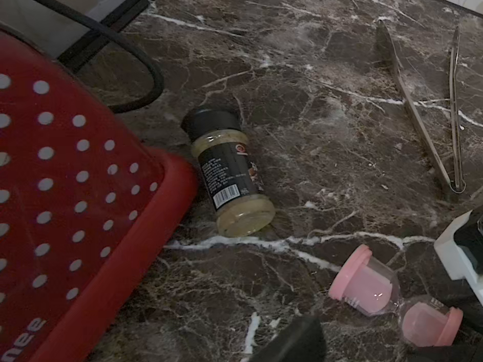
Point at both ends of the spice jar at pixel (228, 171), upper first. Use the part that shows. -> (204, 106) and (251, 233)
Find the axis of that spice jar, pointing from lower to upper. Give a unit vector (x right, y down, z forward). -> (-0.30, -0.83, 0.46)
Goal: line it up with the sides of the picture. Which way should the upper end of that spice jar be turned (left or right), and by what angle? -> Turn it 20° right.
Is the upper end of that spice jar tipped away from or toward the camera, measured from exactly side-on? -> Away from the camera.
